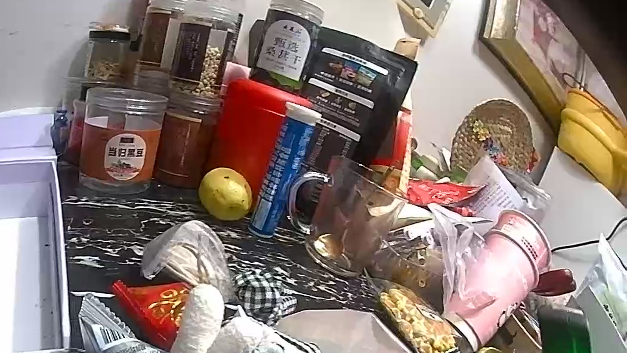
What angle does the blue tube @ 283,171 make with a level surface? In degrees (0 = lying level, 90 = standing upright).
88°
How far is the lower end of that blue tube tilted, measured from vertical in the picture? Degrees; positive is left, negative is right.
20
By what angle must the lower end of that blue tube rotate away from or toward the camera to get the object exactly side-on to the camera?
Turn it toward the camera by 13°
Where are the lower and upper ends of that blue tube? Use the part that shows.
258,236 and 305,106
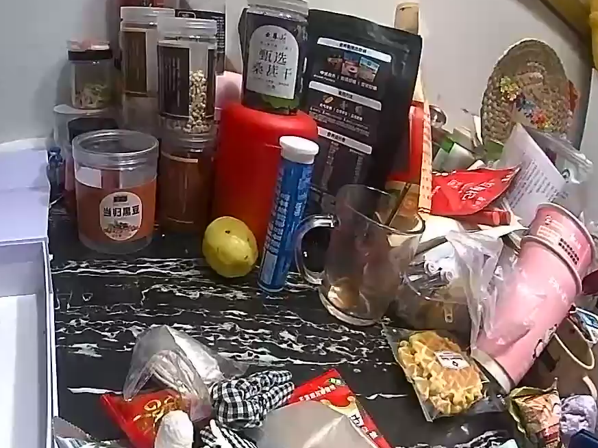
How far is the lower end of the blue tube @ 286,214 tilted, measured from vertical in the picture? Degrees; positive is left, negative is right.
12
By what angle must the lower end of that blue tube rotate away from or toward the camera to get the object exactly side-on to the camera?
Turn it toward the camera by 24°
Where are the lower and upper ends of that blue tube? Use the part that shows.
267,291 and 301,136
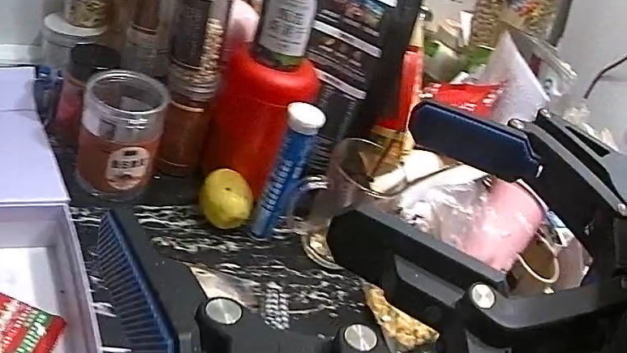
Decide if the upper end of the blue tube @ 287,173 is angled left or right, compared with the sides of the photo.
Right
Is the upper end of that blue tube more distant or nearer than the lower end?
Nearer
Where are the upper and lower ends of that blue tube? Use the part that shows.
311,104 and 259,239
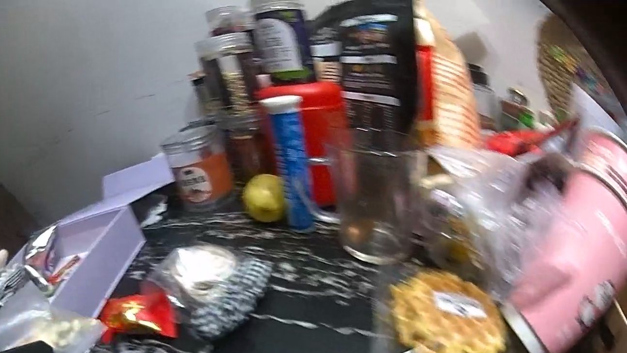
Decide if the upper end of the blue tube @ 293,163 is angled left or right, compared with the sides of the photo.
Left
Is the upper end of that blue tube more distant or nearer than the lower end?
Nearer
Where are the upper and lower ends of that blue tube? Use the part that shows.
280,96 and 302,231
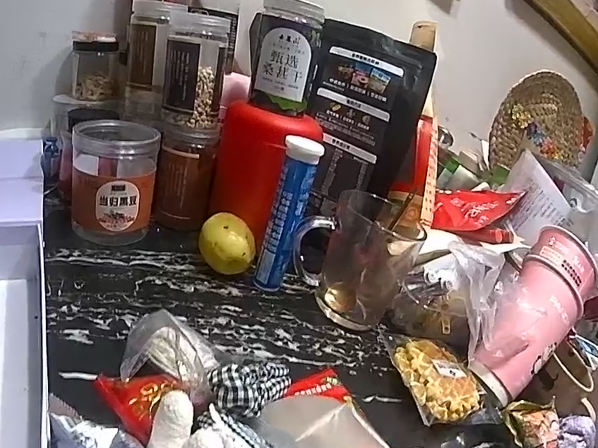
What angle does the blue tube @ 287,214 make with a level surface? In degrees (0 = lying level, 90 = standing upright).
89°
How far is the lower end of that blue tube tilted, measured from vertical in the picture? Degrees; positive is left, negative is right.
16
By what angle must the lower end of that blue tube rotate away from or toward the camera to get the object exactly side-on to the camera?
Turn it toward the camera by 22°
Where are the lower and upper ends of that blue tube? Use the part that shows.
263,290 and 308,138
